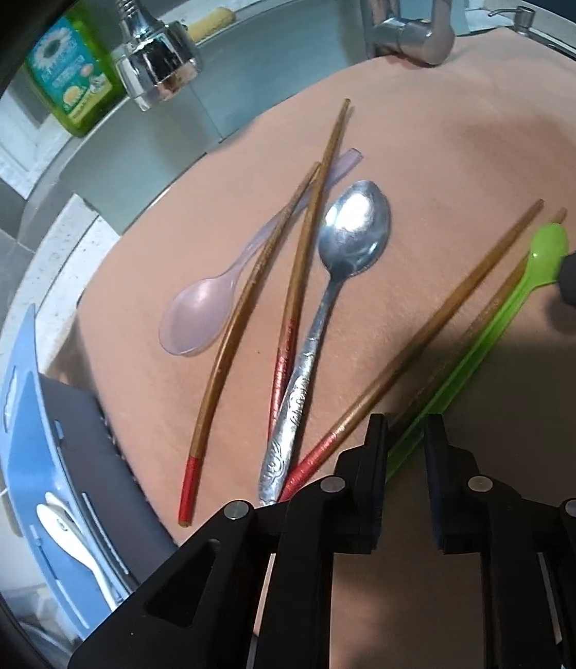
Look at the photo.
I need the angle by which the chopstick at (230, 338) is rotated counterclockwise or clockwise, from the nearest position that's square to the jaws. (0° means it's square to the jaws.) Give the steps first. Ends: upper (318, 163); lower (184, 526)
Axis, lower to upper (right, down, forward): [0.37, -0.93, 0.06]
Fingers: [0.34, -0.24, 0.91]
Result: Clockwise by 21 deg
